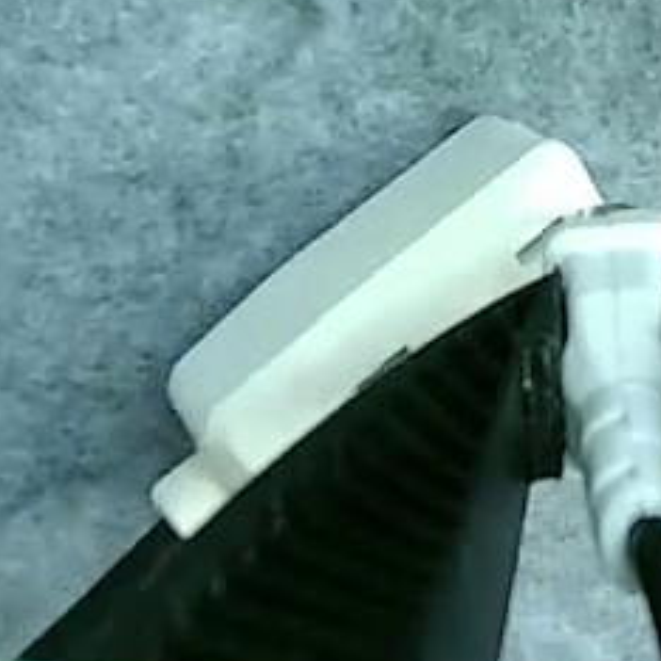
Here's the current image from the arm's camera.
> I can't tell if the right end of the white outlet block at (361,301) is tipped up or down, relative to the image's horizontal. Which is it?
up
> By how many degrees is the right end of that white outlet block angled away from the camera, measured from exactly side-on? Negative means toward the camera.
-5
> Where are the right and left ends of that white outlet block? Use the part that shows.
(563,139) and (135,483)
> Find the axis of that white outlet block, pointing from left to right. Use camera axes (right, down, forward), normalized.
(0.77, -0.63, -0.12)
